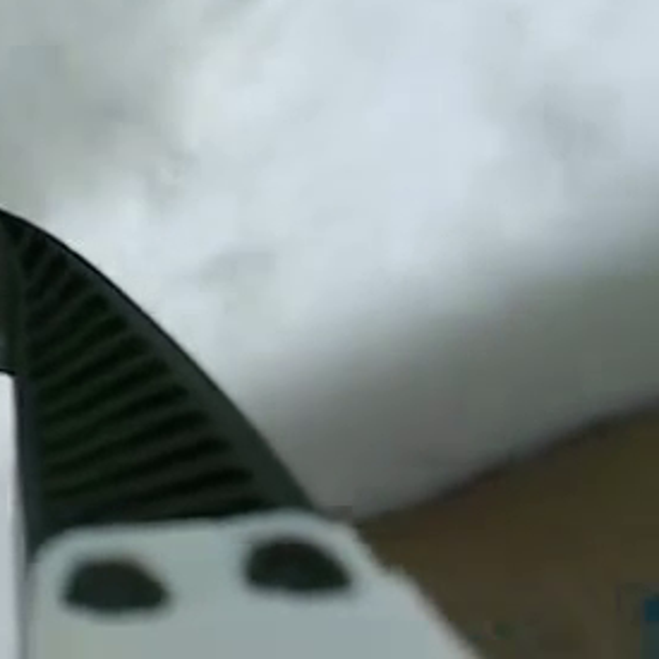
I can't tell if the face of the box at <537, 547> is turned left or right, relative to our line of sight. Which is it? left
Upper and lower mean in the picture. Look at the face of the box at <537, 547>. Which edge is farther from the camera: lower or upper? the upper edge
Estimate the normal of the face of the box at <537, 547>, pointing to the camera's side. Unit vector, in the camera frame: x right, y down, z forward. [-0.36, -0.64, -0.68]
